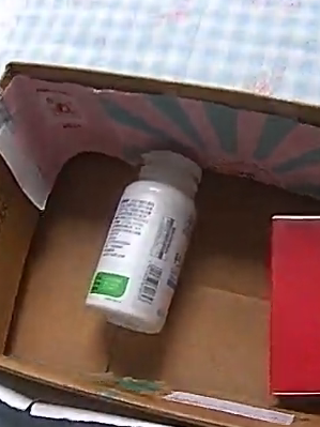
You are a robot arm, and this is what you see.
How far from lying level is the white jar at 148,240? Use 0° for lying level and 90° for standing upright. 3 degrees
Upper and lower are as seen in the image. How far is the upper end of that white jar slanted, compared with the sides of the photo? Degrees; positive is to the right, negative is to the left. 17
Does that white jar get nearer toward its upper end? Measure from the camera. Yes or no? no
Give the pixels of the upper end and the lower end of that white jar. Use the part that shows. 176,153 and 122,327
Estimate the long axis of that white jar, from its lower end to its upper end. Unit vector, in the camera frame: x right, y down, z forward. [0.28, -0.90, 0.34]
